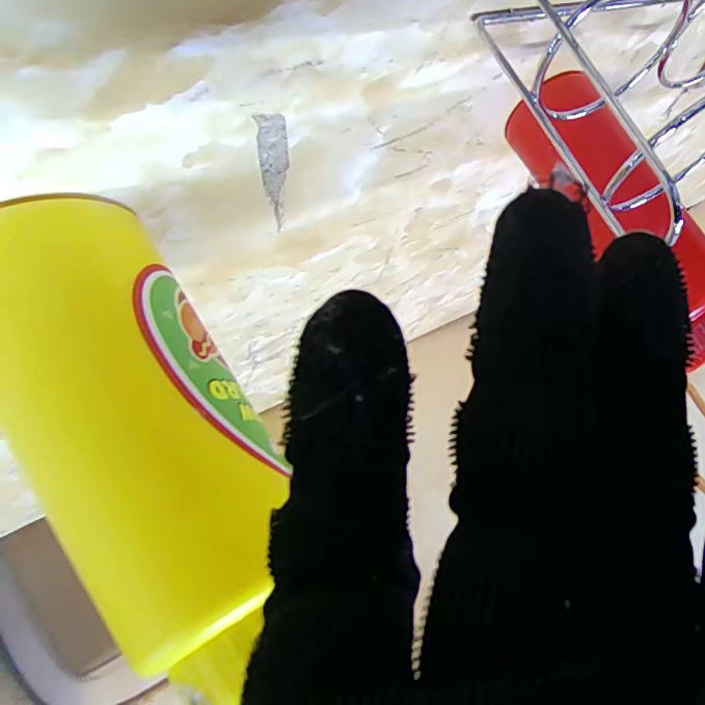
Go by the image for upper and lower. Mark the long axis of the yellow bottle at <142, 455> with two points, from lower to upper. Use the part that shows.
<232, 703> and <54, 195>
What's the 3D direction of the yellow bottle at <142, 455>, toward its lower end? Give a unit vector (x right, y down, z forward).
(0.35, 0.87, -0.34)
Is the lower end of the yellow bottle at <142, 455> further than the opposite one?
no
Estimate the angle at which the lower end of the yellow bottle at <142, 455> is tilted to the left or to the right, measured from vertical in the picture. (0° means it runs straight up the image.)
19° right
